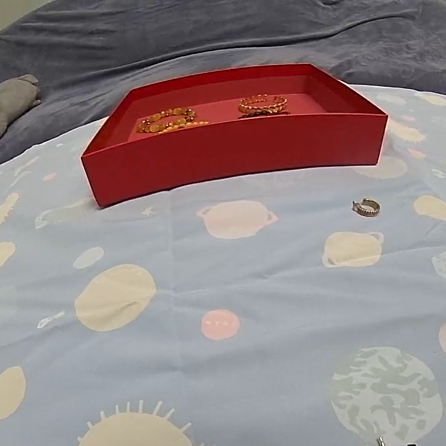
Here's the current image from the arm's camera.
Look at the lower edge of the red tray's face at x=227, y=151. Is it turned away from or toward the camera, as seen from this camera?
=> away
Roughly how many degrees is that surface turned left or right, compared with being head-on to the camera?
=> 5 degrees right
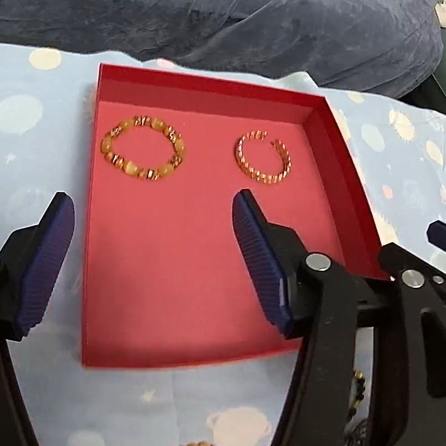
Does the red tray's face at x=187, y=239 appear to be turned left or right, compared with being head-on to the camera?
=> right
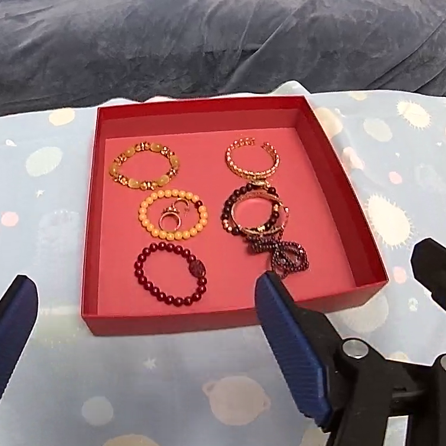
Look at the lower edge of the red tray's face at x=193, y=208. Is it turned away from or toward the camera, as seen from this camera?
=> toward
